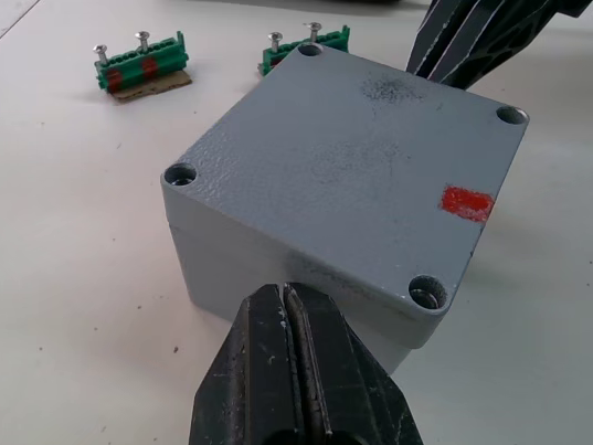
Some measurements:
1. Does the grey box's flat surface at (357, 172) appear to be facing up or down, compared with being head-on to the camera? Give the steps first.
Normal (right, down, forward): (0.11, -0.65, -0.75)
Result: Up
